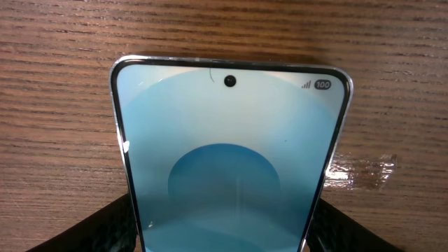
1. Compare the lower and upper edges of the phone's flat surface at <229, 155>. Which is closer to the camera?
upper
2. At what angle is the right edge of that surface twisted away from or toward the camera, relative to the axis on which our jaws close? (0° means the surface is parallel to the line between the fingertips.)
0 degrees
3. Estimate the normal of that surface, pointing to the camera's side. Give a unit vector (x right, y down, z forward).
x=-0.01, y=0.43, z=-0.90
